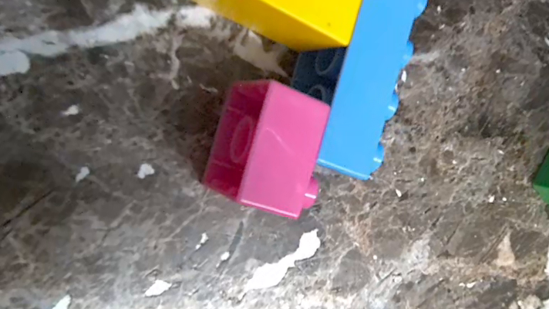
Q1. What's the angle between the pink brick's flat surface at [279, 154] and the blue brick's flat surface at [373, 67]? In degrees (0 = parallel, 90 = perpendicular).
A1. 3 degrees.

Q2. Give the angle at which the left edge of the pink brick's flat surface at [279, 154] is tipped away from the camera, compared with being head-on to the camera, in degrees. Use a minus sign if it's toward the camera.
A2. -20

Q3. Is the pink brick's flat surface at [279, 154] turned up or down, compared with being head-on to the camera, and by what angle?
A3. 5 degrees down.

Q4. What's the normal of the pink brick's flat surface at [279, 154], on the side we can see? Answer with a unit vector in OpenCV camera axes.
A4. [0.33, 0.09, -0.94]

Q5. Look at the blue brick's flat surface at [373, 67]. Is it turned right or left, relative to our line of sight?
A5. Right.

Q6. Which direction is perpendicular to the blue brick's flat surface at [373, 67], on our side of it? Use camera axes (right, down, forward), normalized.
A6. [0.39, 0.09, -0.92]

